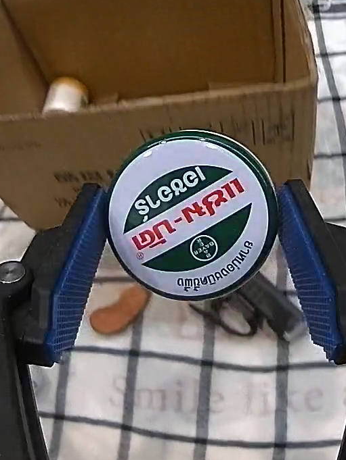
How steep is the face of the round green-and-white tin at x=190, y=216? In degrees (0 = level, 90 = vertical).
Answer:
34°
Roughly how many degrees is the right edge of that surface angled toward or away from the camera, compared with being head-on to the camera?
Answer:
7° toward the camera
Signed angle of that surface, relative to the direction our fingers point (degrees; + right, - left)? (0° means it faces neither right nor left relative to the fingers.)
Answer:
-7
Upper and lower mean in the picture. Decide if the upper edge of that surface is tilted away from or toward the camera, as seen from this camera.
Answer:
toward the camera
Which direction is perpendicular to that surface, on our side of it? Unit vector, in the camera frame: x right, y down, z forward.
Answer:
(-0.16, 0.19, -0.97)
